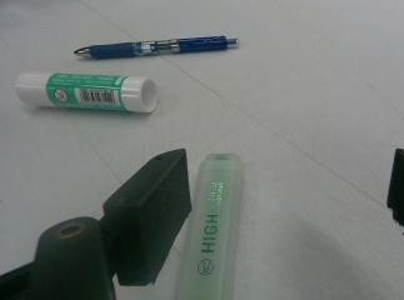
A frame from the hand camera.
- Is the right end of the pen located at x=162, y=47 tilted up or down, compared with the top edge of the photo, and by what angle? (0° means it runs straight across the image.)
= up by 4 degrees
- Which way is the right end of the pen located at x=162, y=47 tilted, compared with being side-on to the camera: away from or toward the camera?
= toward the camera
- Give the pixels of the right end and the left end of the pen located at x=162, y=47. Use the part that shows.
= x=238, y=41 and x=74, y=54
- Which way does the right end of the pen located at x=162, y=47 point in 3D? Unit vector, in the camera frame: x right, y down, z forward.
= x=0.98, y=-0.08, z=-0.21
